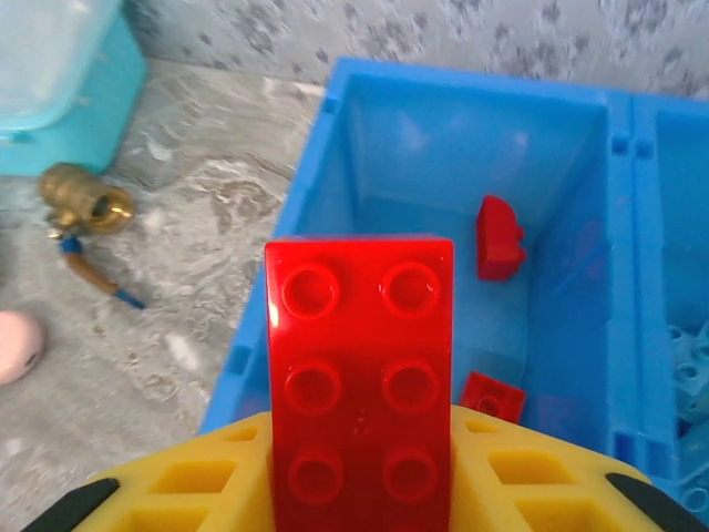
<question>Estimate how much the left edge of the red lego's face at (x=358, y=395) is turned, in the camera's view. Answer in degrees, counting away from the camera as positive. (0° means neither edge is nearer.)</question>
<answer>-1</answer>
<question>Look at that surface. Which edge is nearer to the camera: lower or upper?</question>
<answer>upper</answer>
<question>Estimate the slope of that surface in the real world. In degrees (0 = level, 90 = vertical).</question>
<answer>32 degrees</answer>
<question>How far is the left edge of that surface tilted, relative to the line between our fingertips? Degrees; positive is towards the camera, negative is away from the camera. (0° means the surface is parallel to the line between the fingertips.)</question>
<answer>1</answer>
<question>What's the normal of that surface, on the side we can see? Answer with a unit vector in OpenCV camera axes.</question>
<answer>x=0.01, y=0.11, z=-0.99</answer>
